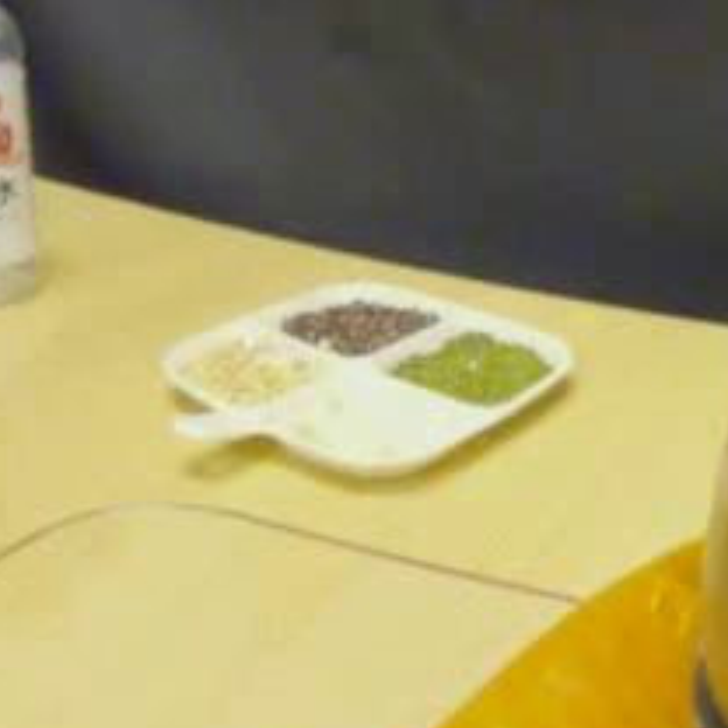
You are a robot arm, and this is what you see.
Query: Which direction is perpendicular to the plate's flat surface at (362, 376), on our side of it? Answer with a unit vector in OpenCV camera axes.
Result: [-0.04, -0.89, -0.46]
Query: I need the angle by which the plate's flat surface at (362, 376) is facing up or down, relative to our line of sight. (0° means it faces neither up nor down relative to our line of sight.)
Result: 62° up
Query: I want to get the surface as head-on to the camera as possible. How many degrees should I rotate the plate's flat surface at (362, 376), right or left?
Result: turn it 5° right
